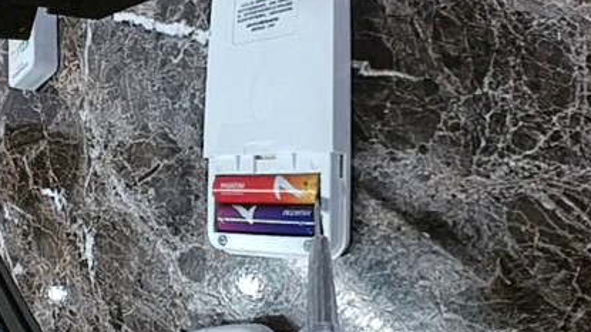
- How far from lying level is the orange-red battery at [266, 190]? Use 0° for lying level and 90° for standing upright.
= 2 degrees
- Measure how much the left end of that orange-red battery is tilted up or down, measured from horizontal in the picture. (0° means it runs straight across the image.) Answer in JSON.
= {"direction": "none", "degrees": 0}
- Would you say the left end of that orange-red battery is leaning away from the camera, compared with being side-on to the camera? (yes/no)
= yes
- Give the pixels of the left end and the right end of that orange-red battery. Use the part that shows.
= [212, 189] and [319, 190]
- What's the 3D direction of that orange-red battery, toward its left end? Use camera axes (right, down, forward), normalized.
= (-0.88, 0.02, 0.48)
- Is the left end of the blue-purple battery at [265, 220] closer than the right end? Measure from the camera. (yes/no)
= no
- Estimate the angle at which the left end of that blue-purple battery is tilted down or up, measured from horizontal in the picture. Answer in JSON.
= {"direction": "up", "degrees": 4}
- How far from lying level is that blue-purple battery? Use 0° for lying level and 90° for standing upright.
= 3 degrees
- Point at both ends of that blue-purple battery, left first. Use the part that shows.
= [216, 217] and [314, 224]
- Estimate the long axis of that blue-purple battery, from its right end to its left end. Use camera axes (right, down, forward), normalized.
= (-0.88, -0.01, 0.47)
